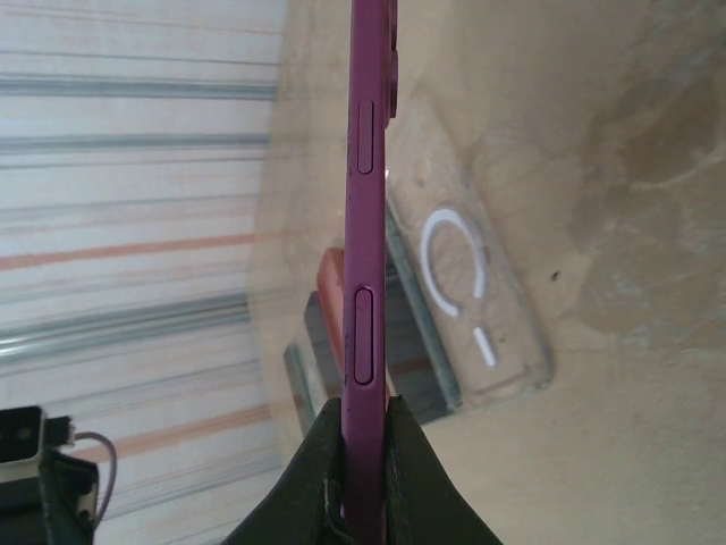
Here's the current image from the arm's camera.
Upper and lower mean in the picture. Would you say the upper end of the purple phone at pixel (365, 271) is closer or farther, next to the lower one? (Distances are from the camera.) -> farther
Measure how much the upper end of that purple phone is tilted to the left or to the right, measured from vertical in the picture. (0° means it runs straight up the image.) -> 1 degree right
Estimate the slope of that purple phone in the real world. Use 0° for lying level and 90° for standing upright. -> 14 degrees
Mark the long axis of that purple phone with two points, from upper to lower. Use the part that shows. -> (371, 0) and (359, 544)
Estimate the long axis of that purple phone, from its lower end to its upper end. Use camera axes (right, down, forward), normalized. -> [0.02, -0.97, 0.25]
